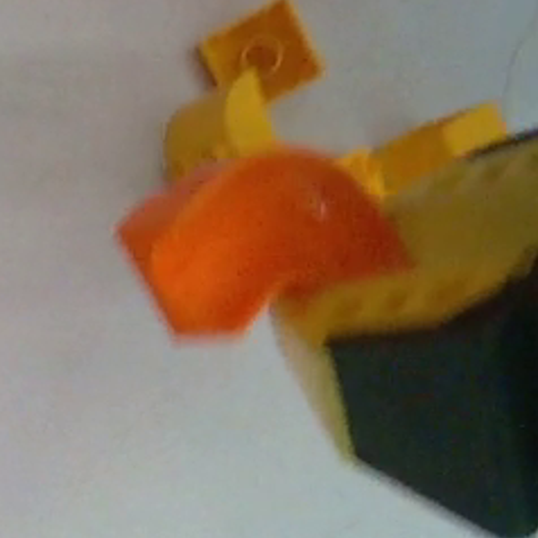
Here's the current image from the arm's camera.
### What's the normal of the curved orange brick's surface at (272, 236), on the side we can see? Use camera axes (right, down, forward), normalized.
[0.68, -0.05, -0.73]

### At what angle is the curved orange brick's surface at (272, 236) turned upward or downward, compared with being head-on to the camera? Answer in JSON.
{"direction": "up", "degrees": 6}

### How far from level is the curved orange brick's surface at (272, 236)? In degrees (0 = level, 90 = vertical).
7°

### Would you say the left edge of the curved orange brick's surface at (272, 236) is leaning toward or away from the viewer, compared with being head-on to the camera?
toward

